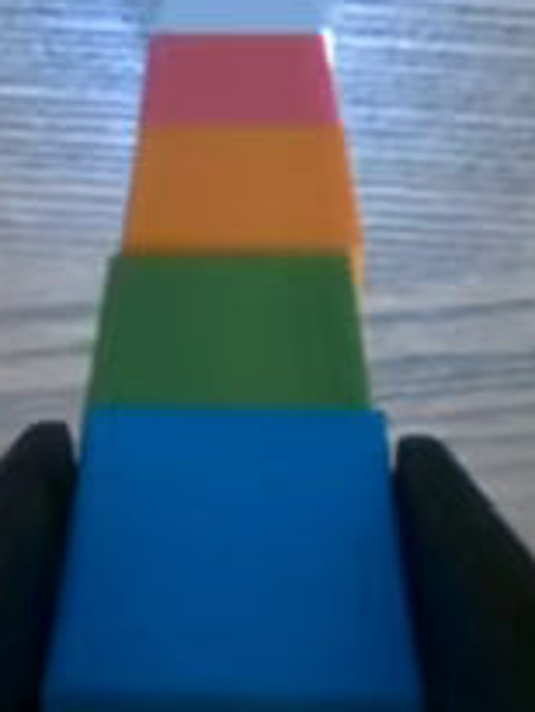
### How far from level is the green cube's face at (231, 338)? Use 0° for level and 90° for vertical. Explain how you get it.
Normal (right, down, forward): [0.01, -0.73, -0.68]
Up: [0.04, 0.65, -0.76]
Result: 88°

